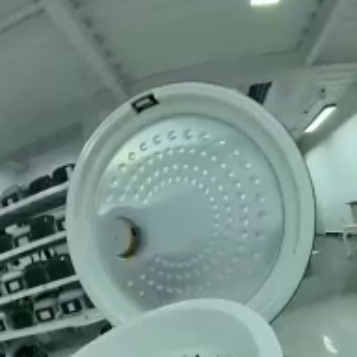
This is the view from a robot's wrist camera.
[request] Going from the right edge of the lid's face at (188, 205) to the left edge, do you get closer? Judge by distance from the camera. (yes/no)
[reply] No.
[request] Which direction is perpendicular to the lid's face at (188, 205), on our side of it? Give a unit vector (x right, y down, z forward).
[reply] [-0.43, -0.15, -0.89]
